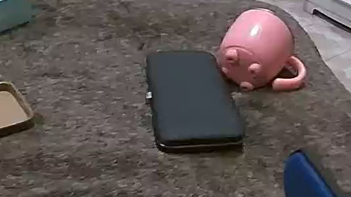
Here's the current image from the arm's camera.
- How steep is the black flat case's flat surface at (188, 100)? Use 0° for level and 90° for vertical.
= 5 deg
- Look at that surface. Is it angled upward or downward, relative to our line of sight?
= upward
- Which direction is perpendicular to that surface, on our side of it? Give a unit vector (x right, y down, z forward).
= x=0.06, y=-0.80, z=-0.59
